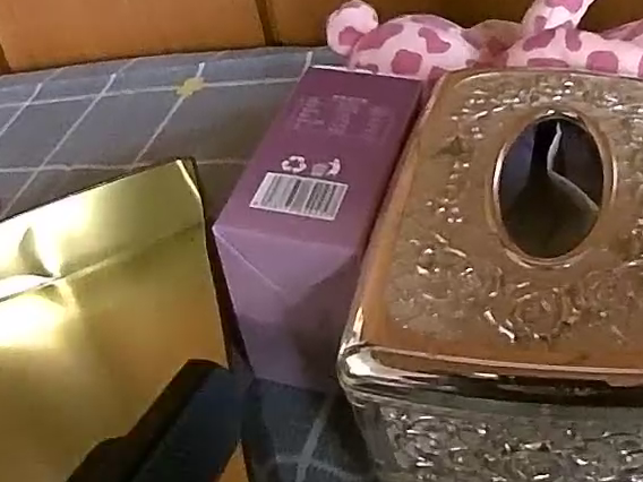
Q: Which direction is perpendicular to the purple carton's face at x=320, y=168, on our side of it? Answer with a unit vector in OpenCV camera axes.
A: [-0.08, -0.69, -0.72]
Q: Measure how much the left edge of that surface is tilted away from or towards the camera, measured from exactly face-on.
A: 6 deg away from the camera
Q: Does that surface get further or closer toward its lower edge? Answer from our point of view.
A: closer
